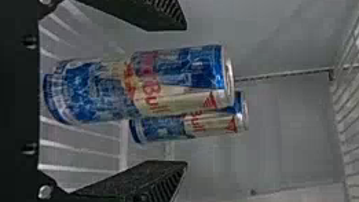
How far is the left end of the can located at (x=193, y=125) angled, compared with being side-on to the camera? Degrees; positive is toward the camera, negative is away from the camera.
-16
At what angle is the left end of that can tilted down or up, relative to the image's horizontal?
Down by 7°.
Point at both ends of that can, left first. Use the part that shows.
(x=131, y=133) and (x=249, y=119)
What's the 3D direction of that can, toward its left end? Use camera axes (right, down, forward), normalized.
[-0.95, 0.11, 0.30]
